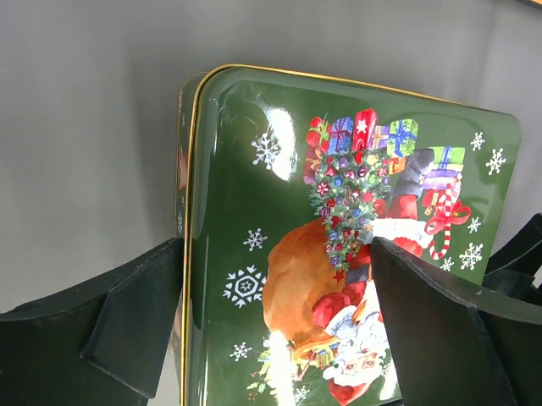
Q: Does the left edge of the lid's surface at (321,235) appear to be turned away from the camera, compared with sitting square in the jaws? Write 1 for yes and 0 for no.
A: 0
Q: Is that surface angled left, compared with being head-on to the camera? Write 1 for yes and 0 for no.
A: 0
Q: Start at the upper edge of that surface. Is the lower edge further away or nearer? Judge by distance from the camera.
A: further away
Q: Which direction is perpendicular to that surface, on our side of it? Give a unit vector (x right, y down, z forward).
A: x=0.35, y=0.29, z=-0.89
